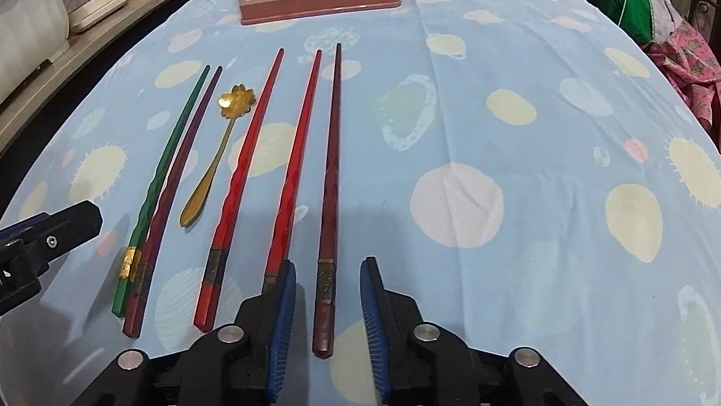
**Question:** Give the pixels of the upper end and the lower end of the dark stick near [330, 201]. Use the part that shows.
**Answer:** [338, 43] and [322, 359]

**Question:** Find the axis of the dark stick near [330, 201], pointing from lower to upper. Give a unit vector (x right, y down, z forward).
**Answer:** x=-0.01, y=-0.79, z=0.61

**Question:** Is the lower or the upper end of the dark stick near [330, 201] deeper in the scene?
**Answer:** Upper.

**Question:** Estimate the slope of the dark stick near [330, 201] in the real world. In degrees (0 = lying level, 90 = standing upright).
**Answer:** 0 degrees.

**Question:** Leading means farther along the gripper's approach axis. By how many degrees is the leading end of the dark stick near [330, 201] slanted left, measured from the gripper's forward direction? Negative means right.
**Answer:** -3

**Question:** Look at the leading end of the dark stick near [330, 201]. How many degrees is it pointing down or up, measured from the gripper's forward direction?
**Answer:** Up by 35 degrees.

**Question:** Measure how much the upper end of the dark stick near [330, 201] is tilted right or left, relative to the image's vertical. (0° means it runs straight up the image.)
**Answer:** Right by 3 degrees.

